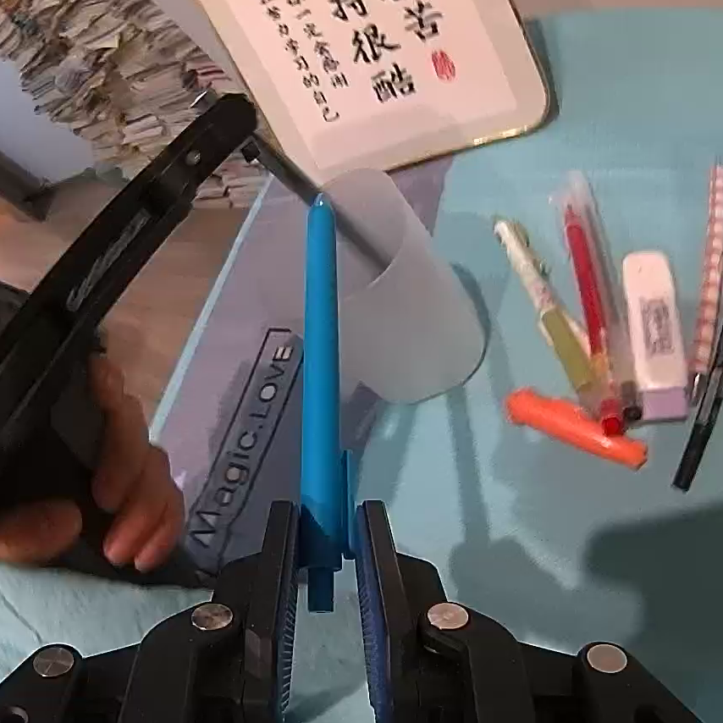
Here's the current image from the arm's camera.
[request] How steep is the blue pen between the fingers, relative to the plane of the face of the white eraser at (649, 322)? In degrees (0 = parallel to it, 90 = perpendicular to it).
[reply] 11 degrees
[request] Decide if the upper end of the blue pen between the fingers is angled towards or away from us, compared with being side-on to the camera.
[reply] Away
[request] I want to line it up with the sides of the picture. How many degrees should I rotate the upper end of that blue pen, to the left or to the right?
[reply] Turn it right by 1 degree
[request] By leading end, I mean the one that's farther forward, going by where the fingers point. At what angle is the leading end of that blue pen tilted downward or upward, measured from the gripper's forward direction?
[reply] Up by 39 degrees
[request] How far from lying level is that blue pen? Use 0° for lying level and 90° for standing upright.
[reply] 7 degrees
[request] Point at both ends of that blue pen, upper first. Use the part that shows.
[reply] (320, 196) and (324, 610)
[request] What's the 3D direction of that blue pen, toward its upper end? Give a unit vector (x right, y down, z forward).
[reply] [-0.06, -0.78, 0.63]
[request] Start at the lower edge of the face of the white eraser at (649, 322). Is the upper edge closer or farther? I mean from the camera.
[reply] Farther
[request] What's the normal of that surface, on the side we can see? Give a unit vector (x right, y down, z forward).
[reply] [-0.50, -0.34, -0.79]
